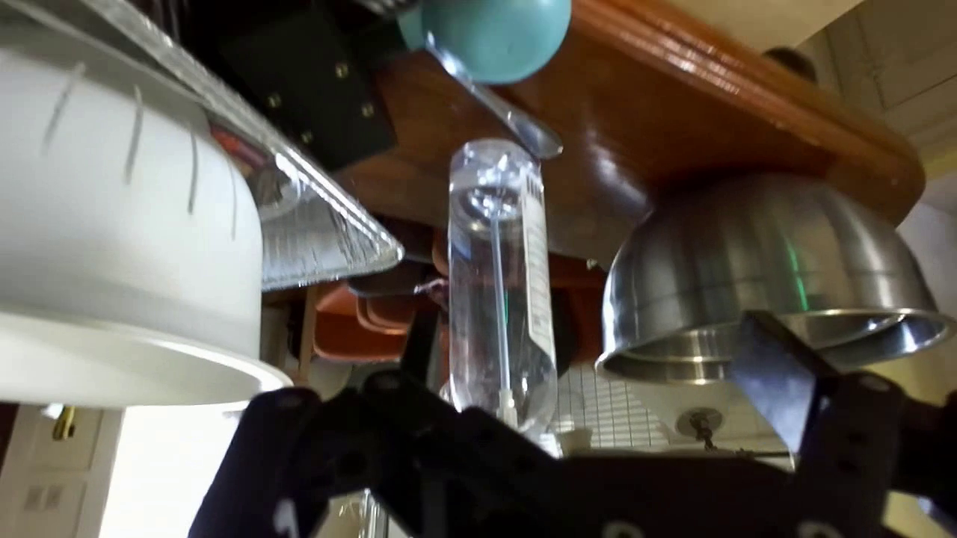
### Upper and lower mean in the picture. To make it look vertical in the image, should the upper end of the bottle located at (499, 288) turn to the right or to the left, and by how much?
Turn it 2 degrees right

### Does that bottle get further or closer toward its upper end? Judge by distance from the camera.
Further

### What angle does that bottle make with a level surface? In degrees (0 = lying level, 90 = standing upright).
85 degrees

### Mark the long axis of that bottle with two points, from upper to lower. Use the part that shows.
(494, 138) and (504, 442)

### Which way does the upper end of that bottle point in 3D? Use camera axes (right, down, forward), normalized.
[-0.02, -0.93, 0.36]

